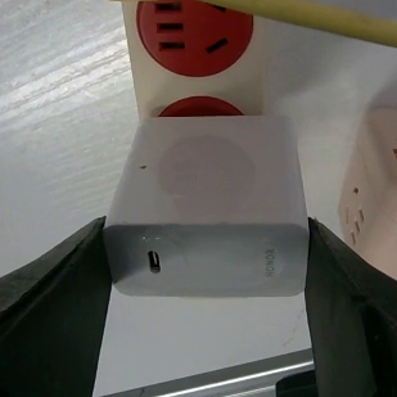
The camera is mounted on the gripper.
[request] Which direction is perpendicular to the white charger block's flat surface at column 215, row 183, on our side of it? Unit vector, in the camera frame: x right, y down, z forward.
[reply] [-0.07, -0.77, -0.63]
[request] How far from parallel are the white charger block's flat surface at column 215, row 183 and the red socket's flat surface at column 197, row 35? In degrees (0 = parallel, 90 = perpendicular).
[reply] 88 degrees.
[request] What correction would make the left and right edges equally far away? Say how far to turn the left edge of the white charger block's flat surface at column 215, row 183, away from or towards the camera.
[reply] Turn it 5 degrees towards the camera.
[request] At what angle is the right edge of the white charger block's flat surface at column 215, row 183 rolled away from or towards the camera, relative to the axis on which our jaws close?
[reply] 2 degrees towards the camera.
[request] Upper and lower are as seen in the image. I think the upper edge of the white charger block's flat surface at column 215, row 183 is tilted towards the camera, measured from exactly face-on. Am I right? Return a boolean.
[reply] False
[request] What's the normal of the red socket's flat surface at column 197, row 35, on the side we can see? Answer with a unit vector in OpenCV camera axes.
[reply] [-0.05, 0.66, -0.75]
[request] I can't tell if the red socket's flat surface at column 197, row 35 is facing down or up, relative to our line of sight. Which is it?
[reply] Down.
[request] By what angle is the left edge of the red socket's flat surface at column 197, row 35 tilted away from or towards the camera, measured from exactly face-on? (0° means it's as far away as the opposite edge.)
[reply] 3 degrees away from the camera.
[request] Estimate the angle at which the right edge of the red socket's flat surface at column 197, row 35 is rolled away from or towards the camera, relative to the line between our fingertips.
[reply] 0 degrees.
